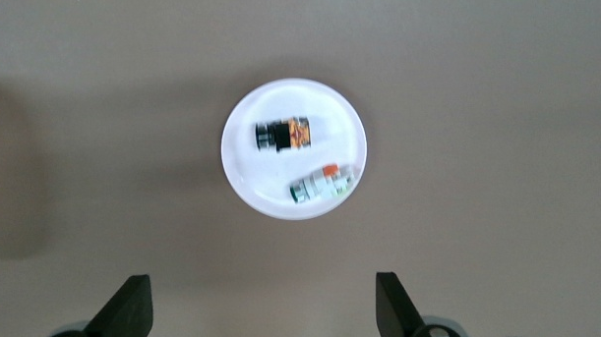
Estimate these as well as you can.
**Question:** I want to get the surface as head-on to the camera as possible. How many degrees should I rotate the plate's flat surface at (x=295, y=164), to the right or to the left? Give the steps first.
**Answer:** Normal (right, down, forward): [0.04, 0.33, -0.94]
Result: turn it 1° to the left

